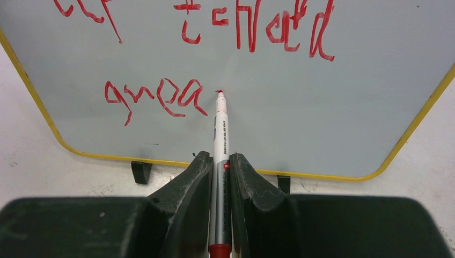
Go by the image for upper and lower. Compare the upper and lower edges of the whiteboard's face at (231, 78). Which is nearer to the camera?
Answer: the upper edge
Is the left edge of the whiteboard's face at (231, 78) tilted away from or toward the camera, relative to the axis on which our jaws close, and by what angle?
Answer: 6° away from the camera
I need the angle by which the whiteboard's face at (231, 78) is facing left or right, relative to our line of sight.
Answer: 5° left
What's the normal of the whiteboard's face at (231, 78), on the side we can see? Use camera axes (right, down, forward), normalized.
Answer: [-0.09, 0.64, -0.77]
